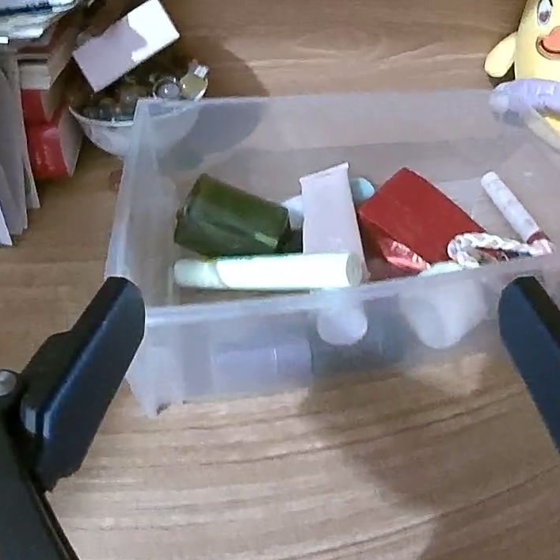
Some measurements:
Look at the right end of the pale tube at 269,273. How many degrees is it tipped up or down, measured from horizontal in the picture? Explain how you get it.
Ends: right 365,268; left 173,275
Result: 2° up

